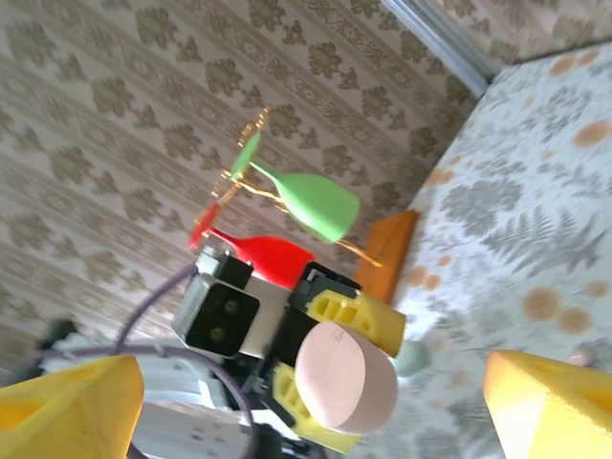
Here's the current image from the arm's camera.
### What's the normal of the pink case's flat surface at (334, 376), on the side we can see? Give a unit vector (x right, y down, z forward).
[-0.78, -0.47, -0.42]

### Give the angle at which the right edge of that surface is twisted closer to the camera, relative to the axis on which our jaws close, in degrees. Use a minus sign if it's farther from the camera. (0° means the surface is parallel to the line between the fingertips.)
50

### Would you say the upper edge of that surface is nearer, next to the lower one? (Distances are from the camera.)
nope

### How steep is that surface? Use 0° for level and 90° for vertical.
6 degrees

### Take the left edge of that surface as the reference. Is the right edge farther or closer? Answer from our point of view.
closer

